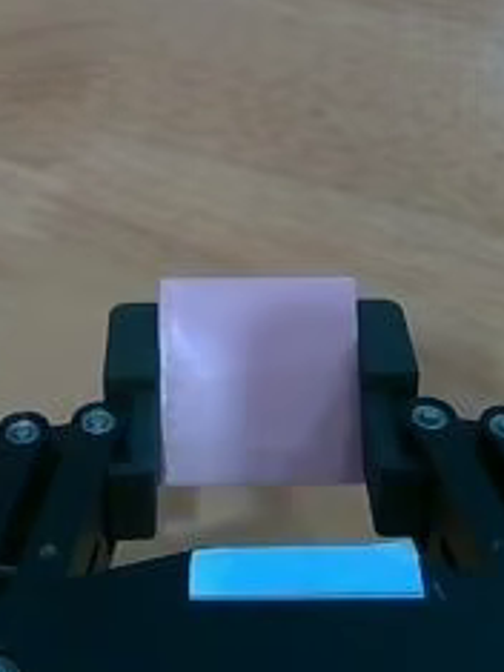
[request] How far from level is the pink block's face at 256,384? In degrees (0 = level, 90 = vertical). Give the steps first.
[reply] Normal (right, down, forward): [0.01, -0.02, -1.00]
Up: [-0.02, -0.21, -0.98]
Result: 11 degrees
